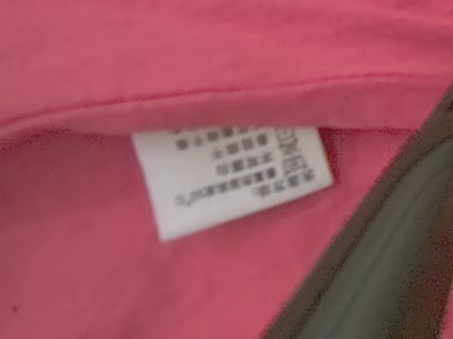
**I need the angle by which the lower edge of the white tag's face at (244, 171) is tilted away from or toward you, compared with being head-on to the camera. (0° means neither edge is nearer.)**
toward by 3°

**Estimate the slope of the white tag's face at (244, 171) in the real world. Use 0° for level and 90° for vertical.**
20°

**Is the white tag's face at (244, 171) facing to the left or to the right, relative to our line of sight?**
left

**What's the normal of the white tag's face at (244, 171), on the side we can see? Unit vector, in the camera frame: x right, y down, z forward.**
x=-0.24, y=-0.06, z=-0.97

